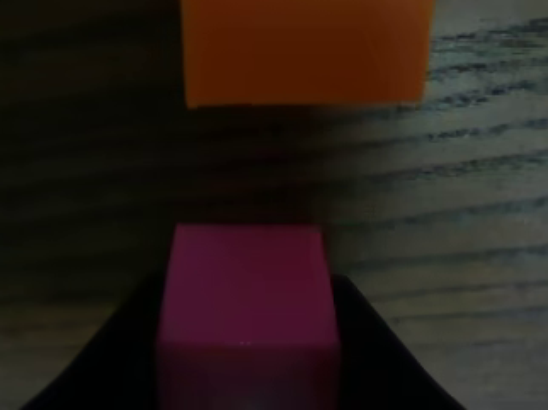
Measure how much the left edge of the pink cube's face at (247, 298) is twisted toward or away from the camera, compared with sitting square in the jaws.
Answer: 2 degrees toward.
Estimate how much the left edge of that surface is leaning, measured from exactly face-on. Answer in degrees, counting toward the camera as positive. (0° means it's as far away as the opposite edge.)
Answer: 2
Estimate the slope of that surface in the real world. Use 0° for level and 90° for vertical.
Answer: 87 degrees.
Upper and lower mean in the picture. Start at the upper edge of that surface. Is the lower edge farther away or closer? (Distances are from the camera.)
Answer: Closer.
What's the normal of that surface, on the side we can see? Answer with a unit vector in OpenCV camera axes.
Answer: [0.05, -0.80, -0.60]
